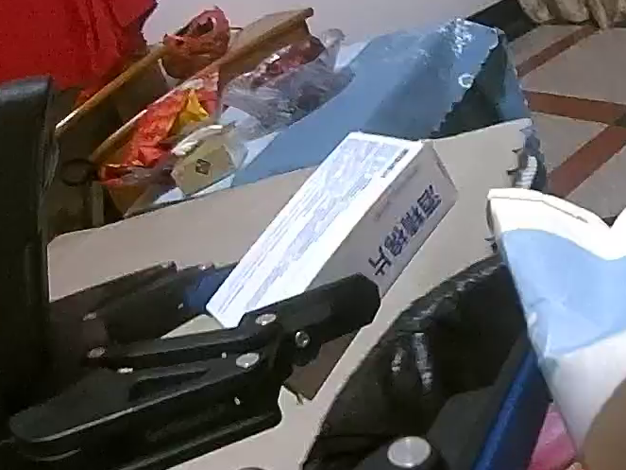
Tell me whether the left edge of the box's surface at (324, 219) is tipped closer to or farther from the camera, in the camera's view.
Farther.

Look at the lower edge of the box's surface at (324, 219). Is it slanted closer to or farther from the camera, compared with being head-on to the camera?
Closer.

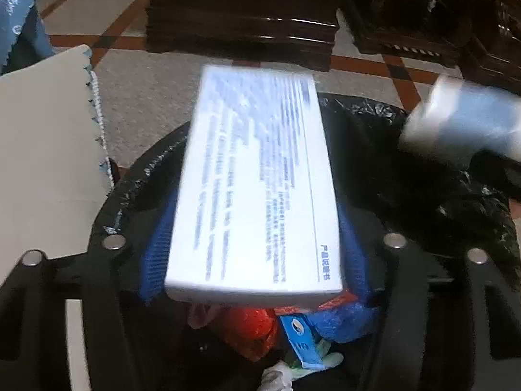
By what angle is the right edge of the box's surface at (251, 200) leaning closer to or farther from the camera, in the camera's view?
5 degrees farther.

